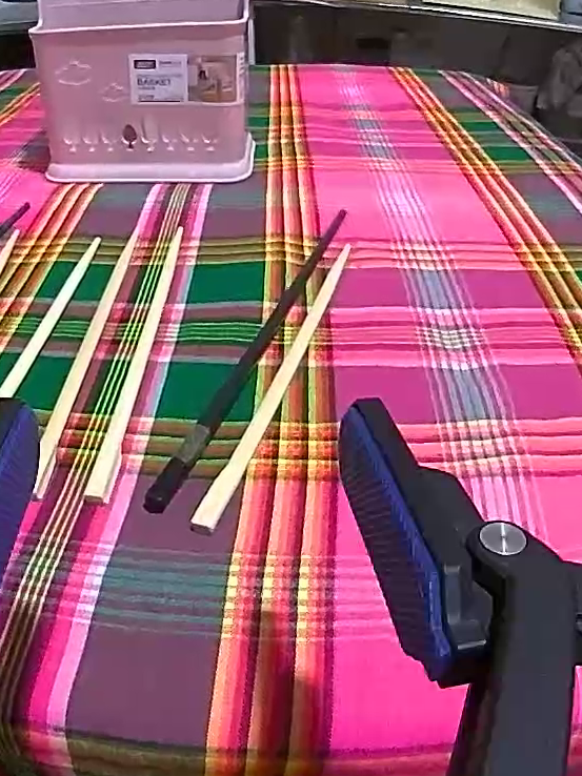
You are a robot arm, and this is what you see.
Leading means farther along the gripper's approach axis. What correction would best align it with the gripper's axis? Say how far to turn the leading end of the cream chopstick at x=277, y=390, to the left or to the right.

Turn it 26 degrees to the left

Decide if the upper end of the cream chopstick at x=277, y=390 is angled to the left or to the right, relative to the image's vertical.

To the right

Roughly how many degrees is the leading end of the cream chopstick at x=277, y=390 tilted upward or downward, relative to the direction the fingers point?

15 degrees upward

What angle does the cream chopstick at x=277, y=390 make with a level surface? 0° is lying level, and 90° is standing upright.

0 degrees

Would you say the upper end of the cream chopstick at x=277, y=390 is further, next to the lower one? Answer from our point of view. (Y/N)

Y

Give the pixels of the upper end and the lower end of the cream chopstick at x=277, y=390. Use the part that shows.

x=349, y=245 and x=200, y=531

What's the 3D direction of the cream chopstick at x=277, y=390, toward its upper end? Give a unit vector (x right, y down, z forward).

[0.30, -0.61, 0.73]

